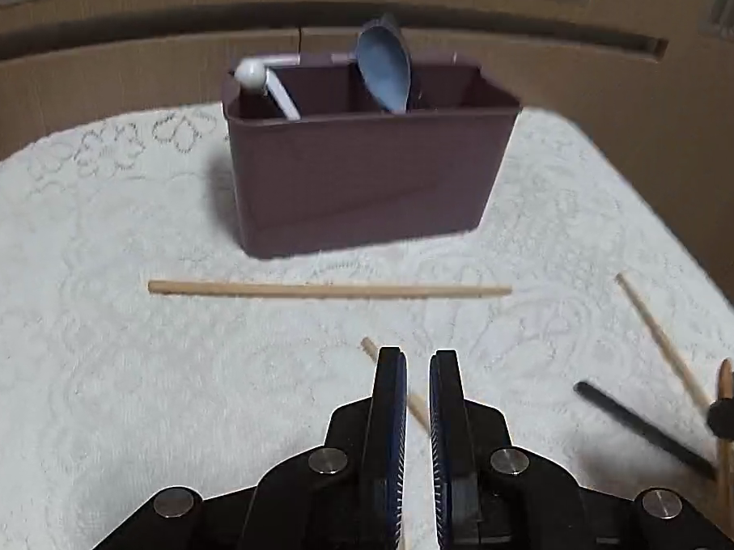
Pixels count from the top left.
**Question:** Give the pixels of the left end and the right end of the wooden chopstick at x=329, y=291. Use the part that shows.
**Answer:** x=147, y=285 and x=511, y=291

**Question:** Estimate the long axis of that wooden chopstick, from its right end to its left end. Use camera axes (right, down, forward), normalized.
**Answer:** [-0.99, -0.01, -0.14]

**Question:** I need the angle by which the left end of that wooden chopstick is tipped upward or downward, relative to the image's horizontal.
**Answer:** up by 1°

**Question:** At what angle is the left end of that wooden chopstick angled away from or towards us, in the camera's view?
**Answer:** towards by 4°

